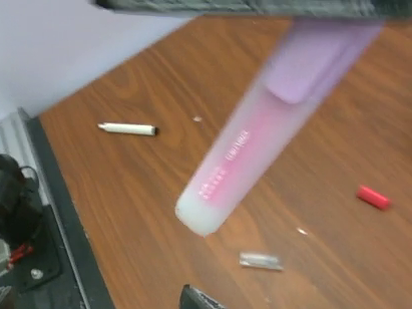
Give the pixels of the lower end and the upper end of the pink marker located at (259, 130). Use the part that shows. (188, 227) and (350, 4)
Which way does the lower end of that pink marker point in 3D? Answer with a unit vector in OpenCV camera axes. (-0.45, 0.73, 0.52)
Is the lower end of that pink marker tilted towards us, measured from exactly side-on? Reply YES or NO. NO
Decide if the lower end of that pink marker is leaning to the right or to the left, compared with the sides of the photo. To the left
